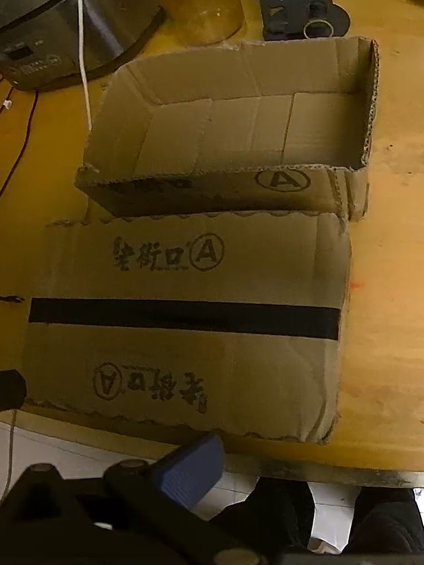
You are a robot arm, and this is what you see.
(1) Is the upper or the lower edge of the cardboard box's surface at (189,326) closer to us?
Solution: the lower edge
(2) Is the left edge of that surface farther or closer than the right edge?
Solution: farther
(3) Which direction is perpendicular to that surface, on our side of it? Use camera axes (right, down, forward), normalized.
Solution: [-0.35, -0.24, -0.90]
